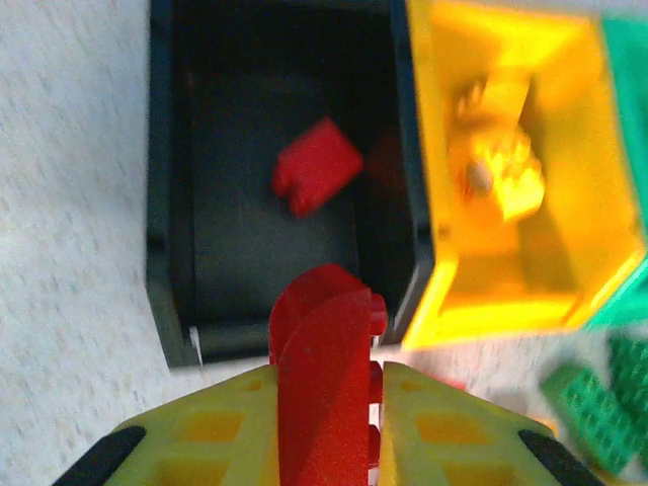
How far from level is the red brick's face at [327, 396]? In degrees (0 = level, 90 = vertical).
15 degrees

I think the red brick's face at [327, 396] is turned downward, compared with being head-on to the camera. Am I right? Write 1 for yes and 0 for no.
1

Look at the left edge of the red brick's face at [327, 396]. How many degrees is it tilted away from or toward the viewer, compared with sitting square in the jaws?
15 degrees toward

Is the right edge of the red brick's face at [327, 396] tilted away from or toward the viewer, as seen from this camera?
away

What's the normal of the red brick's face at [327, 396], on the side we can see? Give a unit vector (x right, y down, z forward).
[0.24, 0.11, -0.97]

